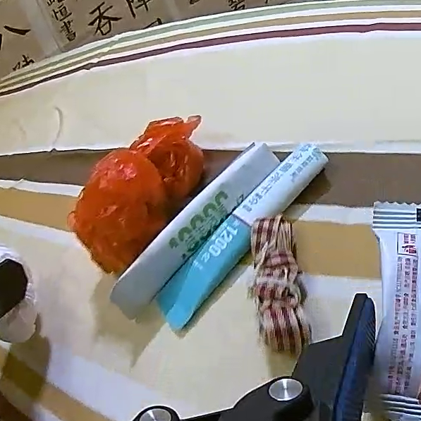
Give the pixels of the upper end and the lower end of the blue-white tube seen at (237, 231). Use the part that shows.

(316, 147) and (163, 319)

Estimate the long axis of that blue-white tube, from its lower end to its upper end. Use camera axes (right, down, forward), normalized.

(0.69, -0.72, 0.09)

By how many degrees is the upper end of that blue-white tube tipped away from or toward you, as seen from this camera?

Away from me by 6 degrees

